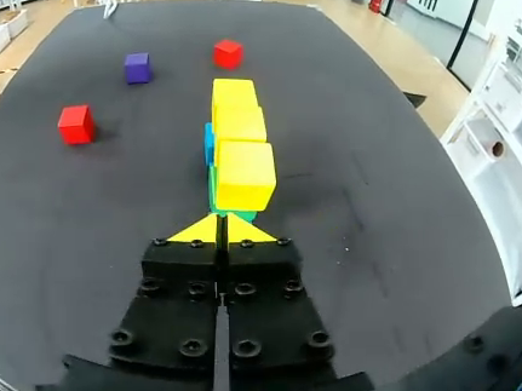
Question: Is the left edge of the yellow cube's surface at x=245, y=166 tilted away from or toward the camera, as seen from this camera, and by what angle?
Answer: 9 deg toward the camera

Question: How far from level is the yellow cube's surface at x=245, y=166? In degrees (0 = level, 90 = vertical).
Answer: 0 deg

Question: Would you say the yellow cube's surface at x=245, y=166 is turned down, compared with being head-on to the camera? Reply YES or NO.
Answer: NO

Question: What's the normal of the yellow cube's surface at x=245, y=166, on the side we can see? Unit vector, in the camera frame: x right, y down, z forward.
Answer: x=0.17, y=-0.49, z=-0.86

